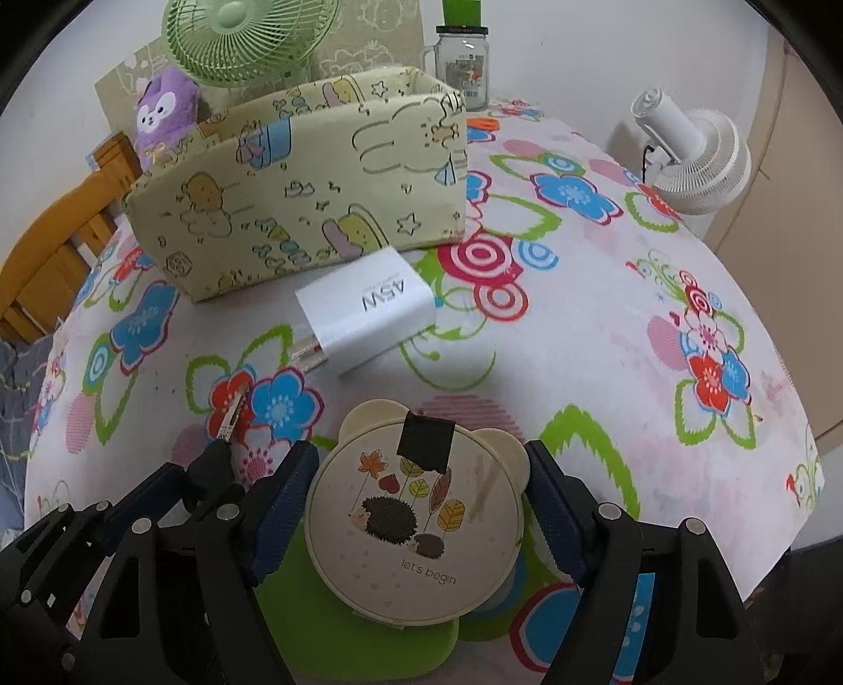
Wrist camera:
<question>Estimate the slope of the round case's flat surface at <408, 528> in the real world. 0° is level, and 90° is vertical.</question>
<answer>3°</answer>
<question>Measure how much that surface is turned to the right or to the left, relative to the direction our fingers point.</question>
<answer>To the left by 2°</answer>
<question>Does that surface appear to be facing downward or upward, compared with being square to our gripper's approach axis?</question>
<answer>Upward</answer>
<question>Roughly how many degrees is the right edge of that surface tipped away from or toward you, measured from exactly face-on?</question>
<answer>Toward me by 3°</answer>
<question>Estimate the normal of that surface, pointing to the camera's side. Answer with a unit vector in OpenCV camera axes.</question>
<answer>(-0.02, -0.54, -0.84)</answer>
